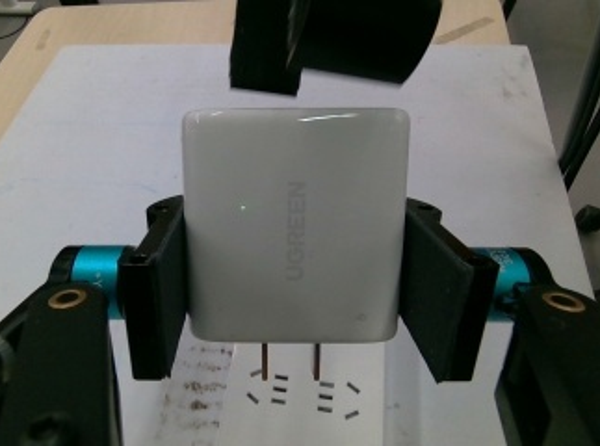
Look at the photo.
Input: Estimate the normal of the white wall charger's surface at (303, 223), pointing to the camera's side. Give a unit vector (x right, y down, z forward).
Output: (0.09, 0.18, -0.98)
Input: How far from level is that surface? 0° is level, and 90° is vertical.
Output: 42 degrees
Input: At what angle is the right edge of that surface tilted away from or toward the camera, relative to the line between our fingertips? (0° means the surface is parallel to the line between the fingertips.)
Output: toward by 2 degrees
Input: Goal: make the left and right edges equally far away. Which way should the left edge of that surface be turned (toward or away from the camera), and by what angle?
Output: turn it away from the camera by 6 degrees
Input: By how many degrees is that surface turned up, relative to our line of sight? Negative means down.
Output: -11
